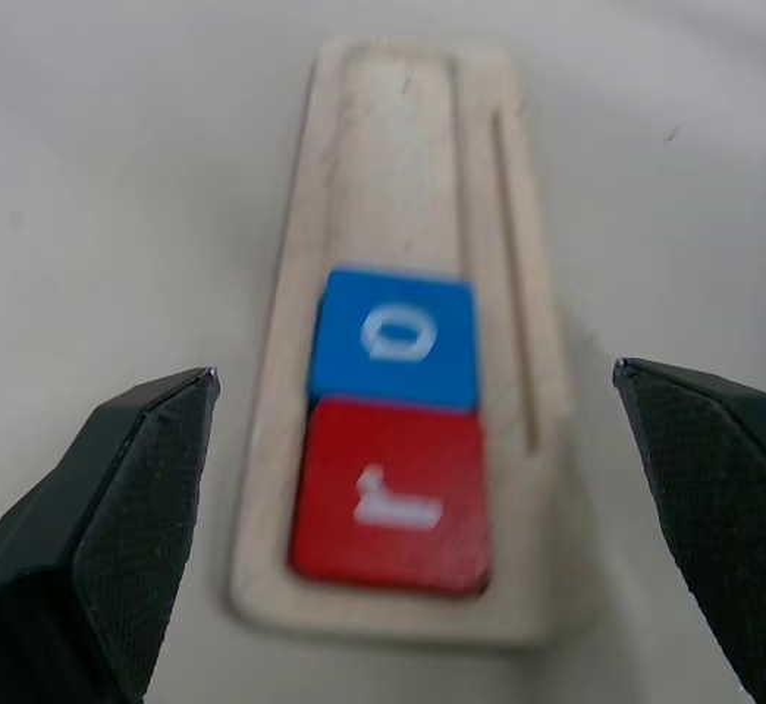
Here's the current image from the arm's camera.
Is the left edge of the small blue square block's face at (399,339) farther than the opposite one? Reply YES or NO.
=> NO
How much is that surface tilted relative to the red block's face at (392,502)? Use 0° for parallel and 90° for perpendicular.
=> 2°
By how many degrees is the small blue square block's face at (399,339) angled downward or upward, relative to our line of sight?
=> 34° up
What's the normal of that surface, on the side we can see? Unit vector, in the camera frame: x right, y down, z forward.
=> (0.11, -0.53, -0.84)
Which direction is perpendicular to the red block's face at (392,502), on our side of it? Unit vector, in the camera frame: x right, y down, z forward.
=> (0.13, -0.51, -0.85)
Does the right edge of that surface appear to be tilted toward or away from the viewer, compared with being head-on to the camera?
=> away
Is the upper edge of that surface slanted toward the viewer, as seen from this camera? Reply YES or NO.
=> NO
